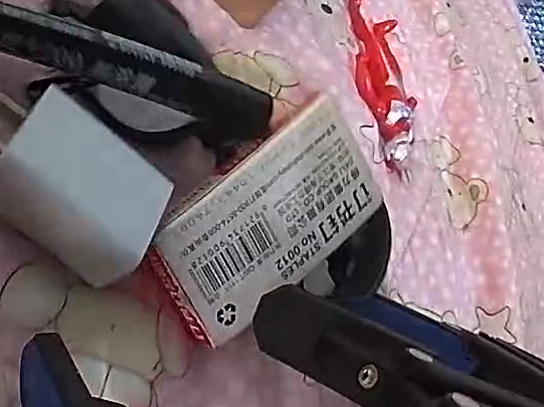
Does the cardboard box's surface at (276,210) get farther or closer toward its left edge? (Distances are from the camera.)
Closer.
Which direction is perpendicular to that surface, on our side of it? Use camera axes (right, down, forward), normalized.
(0.41, 0.01, -0.91)
